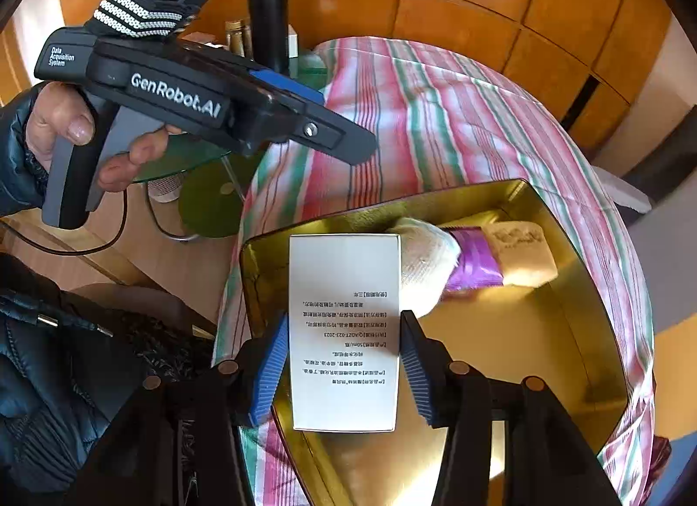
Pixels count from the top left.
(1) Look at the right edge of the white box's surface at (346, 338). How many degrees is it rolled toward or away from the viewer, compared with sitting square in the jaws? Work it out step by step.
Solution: Normal (right, down, forward): (0.05, -0.22, -0.97)
Line between the fingertips: (1.00, 0.00, 0.03)
Result: 2° away
